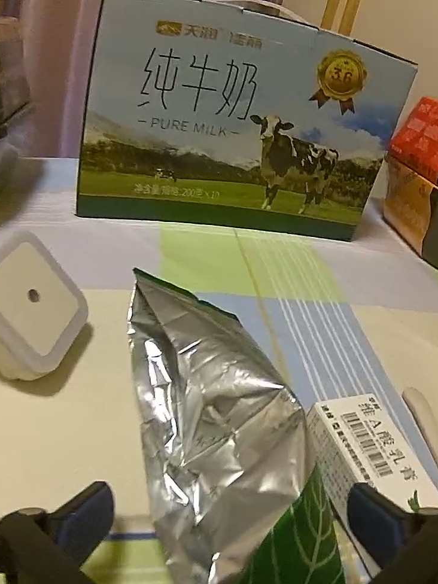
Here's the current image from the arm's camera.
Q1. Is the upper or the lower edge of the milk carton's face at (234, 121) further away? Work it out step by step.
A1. Normal (right, down, forward): (0.20, 0.56, -0.80)
Result: the lower edge

